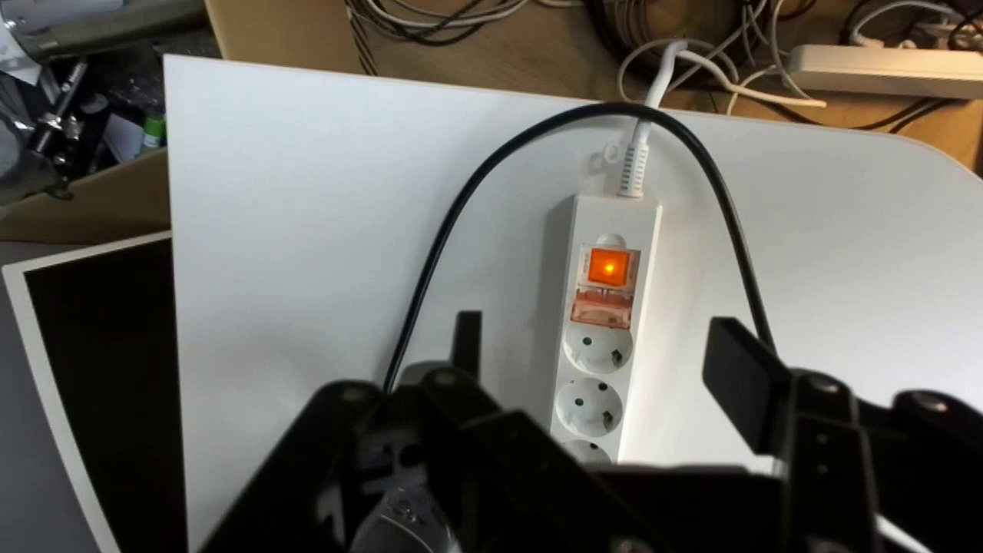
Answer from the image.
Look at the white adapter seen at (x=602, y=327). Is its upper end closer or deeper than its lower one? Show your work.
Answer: Ends: upper (x=619, y=196); lower (x=583, y=462)
Axis, lower to upper (right, down, forward): x=0.05, y=-0.93, z=-0.35
Result: closer
